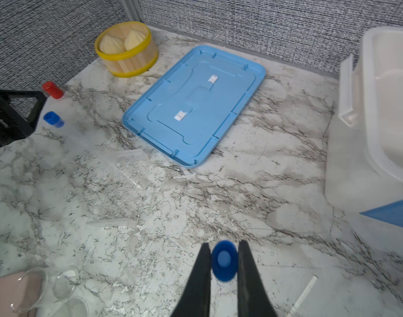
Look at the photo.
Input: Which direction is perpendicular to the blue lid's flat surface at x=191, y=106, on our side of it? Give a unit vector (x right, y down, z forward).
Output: [-0.18, -0.46, -0.87]
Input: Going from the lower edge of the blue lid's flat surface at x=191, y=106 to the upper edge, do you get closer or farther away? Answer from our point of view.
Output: Farther away.
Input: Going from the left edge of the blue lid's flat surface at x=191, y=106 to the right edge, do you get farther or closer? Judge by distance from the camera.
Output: Closer.
